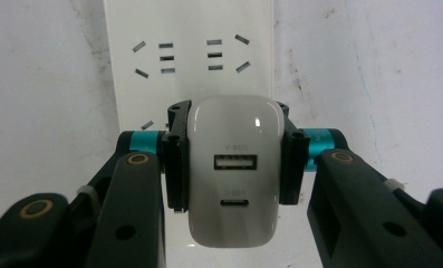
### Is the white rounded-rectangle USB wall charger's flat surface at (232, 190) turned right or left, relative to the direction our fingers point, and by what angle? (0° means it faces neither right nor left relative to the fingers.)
2° left

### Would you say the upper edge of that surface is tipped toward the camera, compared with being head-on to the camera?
Yes

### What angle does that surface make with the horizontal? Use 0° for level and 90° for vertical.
2°

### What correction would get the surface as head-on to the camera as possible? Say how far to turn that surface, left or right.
Turn it 4° left

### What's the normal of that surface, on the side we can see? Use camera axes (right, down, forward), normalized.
x=0.03, y=0.18, z=-0.98

